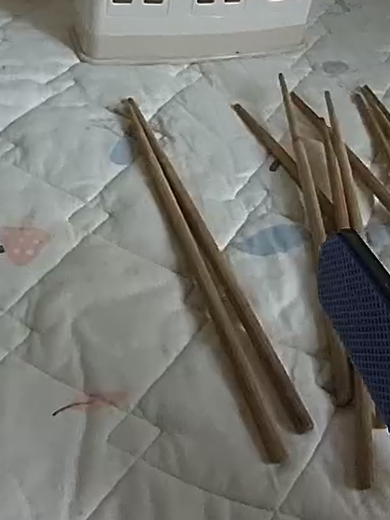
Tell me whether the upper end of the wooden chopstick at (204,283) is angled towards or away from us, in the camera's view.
away
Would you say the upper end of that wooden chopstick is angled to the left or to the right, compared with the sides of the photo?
left
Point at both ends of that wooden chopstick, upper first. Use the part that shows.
(124,101) and (282,461)
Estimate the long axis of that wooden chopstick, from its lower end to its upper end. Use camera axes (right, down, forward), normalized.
(-0.35, -0.78, 0.52)
